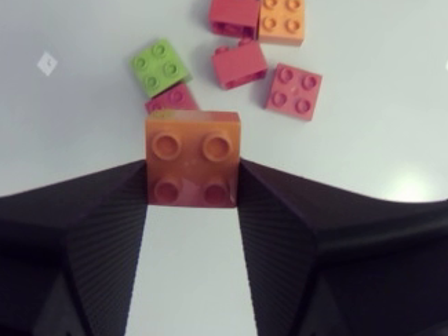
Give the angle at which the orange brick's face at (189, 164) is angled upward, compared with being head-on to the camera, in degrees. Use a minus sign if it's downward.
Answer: -19
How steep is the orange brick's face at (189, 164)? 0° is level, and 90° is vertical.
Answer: 17 deg.
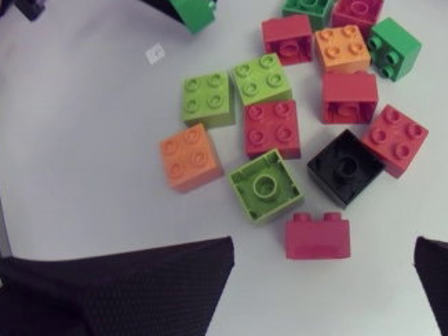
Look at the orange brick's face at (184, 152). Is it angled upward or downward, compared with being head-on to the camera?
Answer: Upward.
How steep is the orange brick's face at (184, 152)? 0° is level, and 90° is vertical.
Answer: 2 deg.
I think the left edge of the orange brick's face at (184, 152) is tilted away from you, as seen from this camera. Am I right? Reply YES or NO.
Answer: YES
